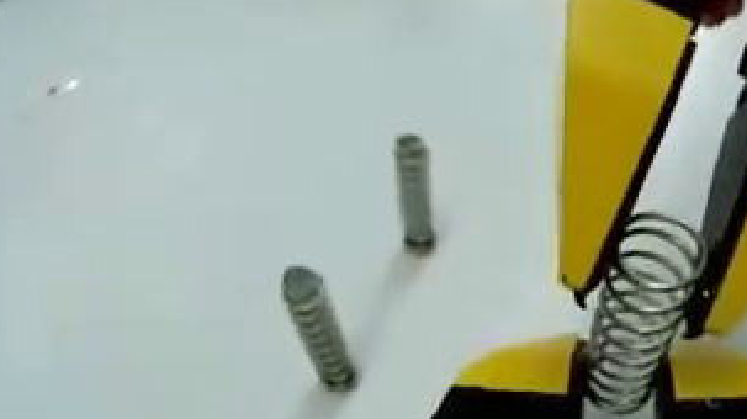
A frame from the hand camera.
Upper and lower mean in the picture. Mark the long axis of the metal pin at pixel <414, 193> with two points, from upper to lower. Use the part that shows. <410, 136> and <420, 251>
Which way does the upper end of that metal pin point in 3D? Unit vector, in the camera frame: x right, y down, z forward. [-0.11, -0.73, -0.68]
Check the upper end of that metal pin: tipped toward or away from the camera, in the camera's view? Toward.
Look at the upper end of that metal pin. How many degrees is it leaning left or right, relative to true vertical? Right by 2°.
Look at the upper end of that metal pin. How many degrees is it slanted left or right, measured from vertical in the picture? Left by 5°.
